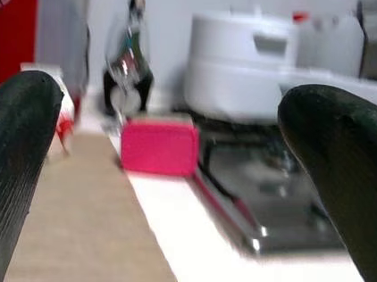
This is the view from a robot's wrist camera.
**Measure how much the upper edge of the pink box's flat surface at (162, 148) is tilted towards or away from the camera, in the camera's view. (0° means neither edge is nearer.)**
18 degrees towards the camera

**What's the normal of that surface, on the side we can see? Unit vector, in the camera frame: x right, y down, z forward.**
[0.05, 0.29, -0.96]

